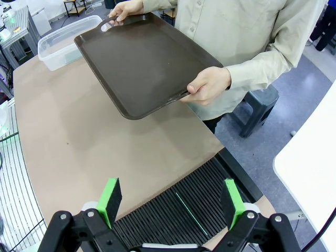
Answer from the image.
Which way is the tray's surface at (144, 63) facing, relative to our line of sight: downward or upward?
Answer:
Up
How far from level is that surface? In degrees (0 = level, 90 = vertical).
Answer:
2 deg
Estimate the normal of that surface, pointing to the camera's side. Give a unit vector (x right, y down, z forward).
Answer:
[0.06, -0.49, -0.87]
